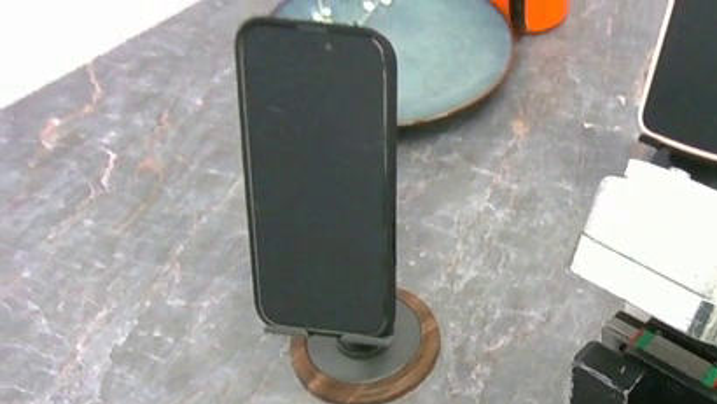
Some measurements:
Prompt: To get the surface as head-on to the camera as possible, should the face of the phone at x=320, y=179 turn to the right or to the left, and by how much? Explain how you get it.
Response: Normal (right, down, forward): (-0.31, 0.09, -0.95)
Result: turn it to the right by 21°

